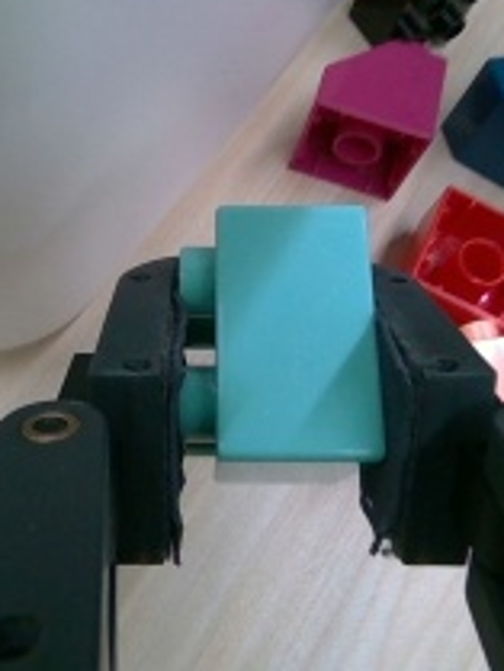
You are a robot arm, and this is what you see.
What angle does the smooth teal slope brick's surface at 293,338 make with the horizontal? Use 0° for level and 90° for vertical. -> 10°
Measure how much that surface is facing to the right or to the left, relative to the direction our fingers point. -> 5° left
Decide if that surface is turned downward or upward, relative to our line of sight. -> Up
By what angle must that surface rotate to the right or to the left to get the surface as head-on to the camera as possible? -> Turn it 3° left
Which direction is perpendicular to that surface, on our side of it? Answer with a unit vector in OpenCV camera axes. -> x=0.00, y=-0.32, z=-0.95
